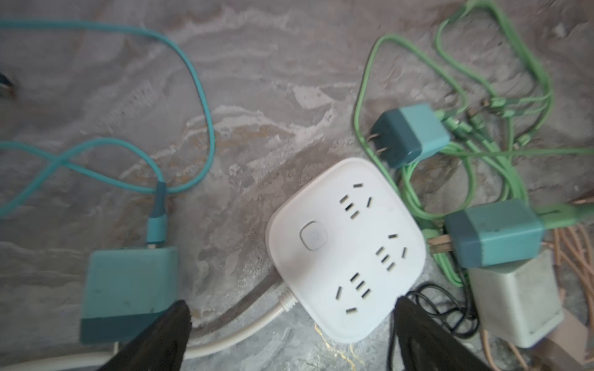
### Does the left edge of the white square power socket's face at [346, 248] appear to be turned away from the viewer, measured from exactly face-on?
no

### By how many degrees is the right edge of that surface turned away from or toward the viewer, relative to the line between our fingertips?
11° away from the viewer

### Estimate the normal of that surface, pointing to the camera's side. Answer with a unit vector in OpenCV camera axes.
(0.23, -0.14, -0.96)

